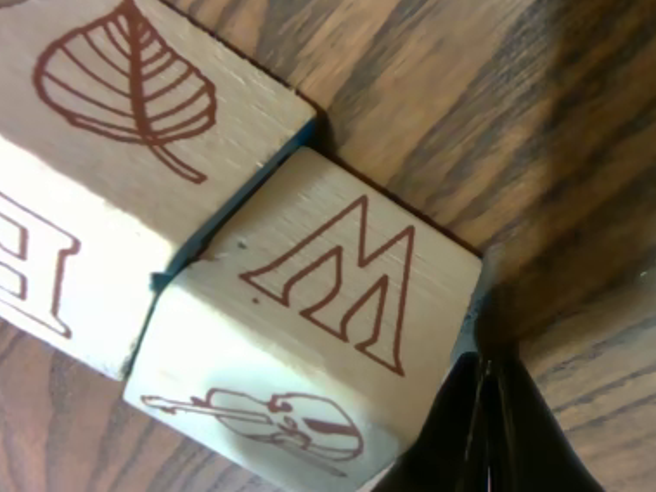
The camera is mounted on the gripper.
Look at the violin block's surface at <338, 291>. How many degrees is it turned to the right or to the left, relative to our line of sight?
20 degrees right
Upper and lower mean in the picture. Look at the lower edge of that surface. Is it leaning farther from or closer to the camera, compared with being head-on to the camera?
closer
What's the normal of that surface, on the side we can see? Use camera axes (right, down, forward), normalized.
x=0.31, y=-0.47, z=-0.83
